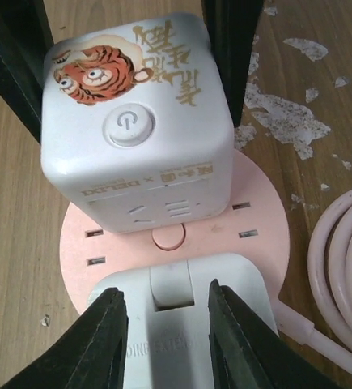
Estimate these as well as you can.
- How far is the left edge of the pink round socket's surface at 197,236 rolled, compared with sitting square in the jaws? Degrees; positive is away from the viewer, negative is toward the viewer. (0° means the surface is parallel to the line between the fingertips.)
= 8
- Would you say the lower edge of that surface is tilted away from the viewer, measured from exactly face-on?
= nope
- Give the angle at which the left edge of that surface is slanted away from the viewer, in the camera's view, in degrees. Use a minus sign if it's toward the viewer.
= 3
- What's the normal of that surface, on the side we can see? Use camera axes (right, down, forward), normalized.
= [-0.11, -0.39, -0.91]
